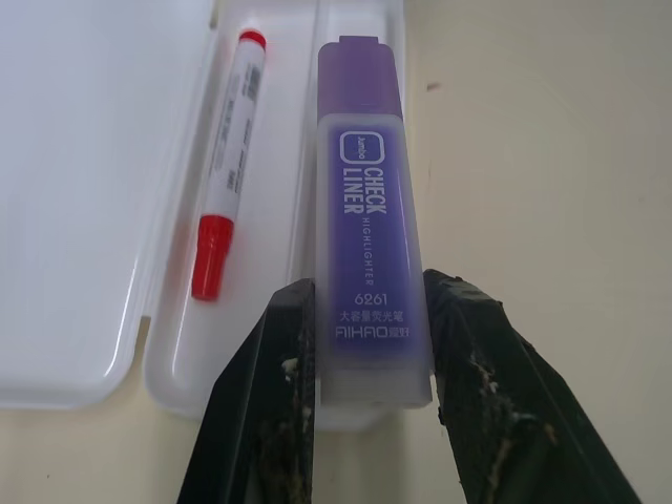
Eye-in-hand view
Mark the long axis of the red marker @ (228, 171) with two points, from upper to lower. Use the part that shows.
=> (255, 31) and (204, 301)
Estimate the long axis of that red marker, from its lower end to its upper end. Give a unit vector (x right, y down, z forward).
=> x=0.06, y=-0.92, z=0.38
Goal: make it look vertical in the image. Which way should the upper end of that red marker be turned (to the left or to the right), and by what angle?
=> turn it left by 11°
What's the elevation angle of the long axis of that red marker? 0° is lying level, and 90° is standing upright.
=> 5°
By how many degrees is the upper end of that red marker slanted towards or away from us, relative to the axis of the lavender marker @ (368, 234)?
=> towards by 4°
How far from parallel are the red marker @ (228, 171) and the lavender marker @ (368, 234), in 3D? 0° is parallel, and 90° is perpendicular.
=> 5°
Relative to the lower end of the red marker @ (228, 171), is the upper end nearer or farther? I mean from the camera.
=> farther
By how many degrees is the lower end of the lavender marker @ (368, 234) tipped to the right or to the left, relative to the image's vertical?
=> right by 2°
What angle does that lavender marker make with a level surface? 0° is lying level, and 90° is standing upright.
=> 8°
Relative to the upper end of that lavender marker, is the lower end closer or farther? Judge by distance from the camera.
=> closer
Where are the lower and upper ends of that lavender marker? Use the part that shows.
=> (374, 427) and (362, 34)
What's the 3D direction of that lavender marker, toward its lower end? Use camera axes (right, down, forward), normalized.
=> x=-0.01, y=0.90, z=-0.44
